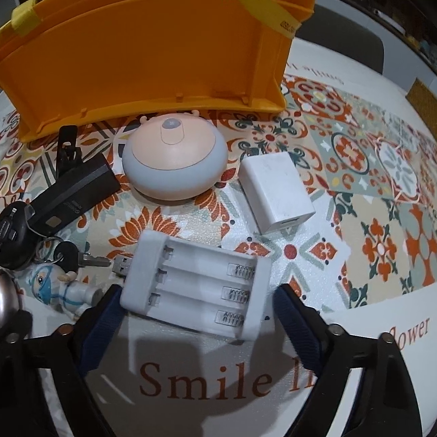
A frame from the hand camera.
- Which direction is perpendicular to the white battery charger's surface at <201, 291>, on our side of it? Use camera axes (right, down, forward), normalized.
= [0.06, -0.42, -0.91]
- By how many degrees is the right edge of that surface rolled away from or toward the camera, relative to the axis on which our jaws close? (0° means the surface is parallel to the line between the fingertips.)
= 1 deg toward the camera
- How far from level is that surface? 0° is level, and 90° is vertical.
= 1 deg
